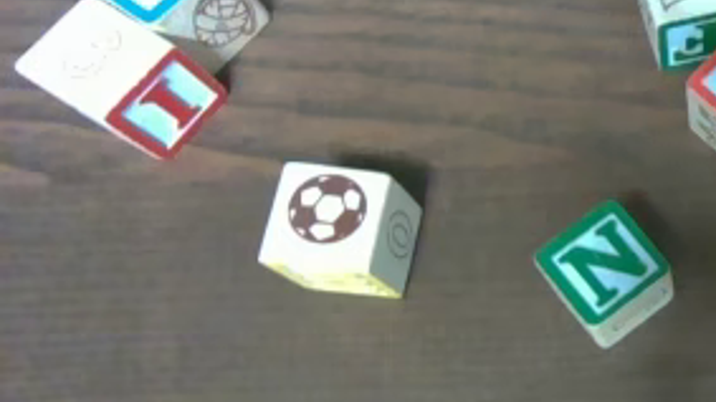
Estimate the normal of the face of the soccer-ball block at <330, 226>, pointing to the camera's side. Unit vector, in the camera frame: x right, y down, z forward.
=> (-0.35, -0.34, -0.87)
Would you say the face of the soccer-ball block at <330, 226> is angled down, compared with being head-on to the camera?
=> No.
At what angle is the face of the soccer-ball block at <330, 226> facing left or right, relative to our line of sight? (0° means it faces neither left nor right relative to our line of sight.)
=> Left by 23°.
